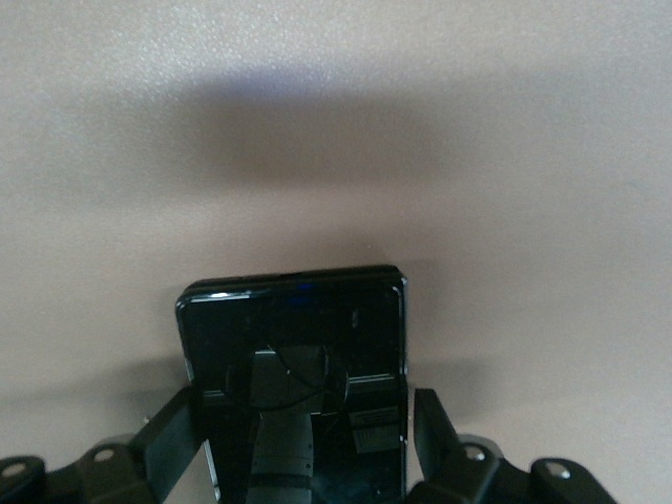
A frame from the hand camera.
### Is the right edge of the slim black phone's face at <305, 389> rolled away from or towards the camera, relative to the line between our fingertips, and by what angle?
Away by 3 degrees

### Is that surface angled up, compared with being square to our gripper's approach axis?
No

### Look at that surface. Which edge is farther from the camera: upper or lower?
Lower

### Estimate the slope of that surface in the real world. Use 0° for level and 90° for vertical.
4 degrees

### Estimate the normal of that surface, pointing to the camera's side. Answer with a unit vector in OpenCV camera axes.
[0.05, 0.28, -0.96]

